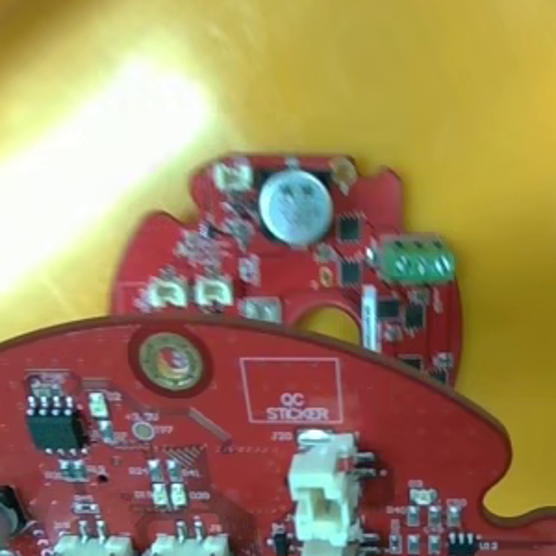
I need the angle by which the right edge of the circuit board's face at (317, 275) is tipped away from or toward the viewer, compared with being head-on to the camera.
Away by 5°

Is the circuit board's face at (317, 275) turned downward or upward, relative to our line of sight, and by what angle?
Down by 8°

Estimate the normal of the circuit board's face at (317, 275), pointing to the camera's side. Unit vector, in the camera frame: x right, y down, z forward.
[0.03, 0.15, -0.99]

